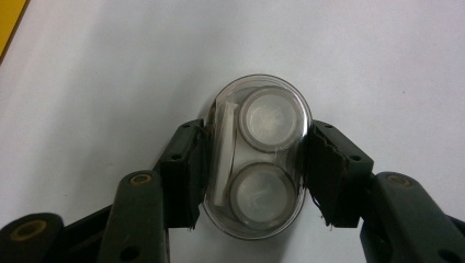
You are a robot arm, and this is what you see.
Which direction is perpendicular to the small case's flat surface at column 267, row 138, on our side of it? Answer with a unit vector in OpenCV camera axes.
(0.09, -0.06, -0.99)
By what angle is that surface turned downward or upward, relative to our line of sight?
2° upward
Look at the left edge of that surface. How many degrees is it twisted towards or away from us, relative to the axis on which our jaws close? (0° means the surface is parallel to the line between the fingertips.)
5° towards us
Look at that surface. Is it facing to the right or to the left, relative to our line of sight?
to the right
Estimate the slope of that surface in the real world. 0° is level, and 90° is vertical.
5°
